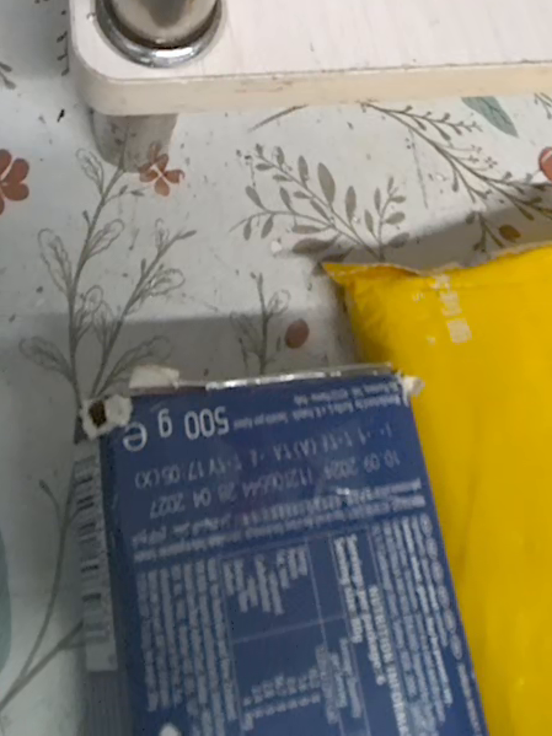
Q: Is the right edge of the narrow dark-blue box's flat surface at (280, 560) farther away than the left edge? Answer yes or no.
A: yes
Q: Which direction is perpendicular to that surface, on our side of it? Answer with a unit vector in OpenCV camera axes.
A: [0.23, -0.20, -0.95]
